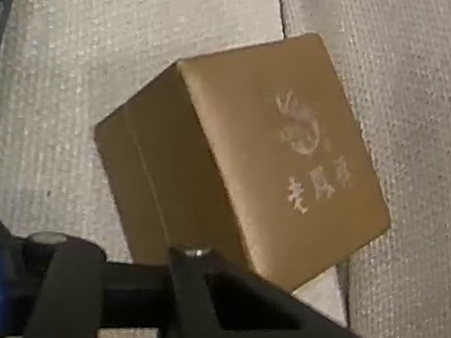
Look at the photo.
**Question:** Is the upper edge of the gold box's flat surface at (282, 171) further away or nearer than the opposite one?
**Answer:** Further away

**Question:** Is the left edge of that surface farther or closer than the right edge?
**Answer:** Closer

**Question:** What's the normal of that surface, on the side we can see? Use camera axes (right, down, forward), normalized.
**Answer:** x=0.60, y=-0.26, z=-0.76

